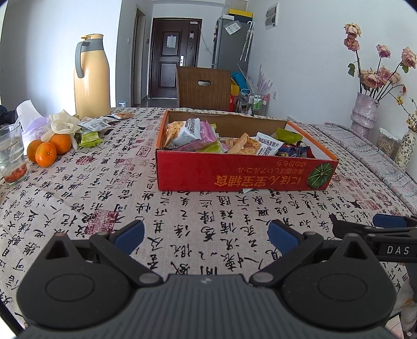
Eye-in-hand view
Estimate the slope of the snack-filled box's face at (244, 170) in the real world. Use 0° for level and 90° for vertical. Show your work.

Normal (right, down, forward): (0.12, 0.57, -0.81)
Up: (0.10, -0.85, -0.51)
Result: 87°.

